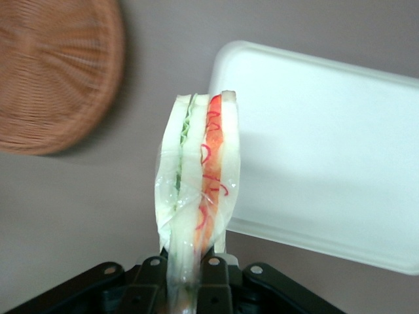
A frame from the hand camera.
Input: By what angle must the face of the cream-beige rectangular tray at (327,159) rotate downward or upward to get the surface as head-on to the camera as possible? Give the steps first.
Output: Normal (right, down, forward): [-0.10, 0.19, -0.98]
Result: Turn it up by 12°.
